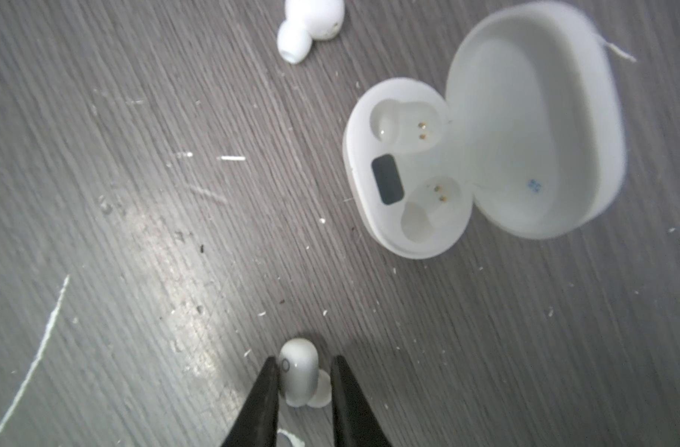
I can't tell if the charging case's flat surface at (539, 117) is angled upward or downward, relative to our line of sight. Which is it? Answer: Down.
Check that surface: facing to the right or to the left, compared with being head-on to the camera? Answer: Left.
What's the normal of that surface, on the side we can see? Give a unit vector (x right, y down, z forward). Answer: x=-0.90, y=0.32, z=-0.28
